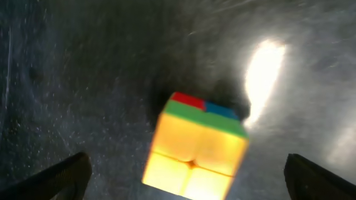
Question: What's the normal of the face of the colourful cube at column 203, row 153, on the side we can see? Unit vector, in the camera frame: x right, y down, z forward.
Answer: [-0.11, 0.23, -0.97]

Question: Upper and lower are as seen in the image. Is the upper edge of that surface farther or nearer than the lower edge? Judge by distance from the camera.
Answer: Nearer.

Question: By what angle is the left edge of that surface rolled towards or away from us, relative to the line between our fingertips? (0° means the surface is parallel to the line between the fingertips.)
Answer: 6 deg away from us.

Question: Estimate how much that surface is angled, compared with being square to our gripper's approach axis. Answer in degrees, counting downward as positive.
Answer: -14

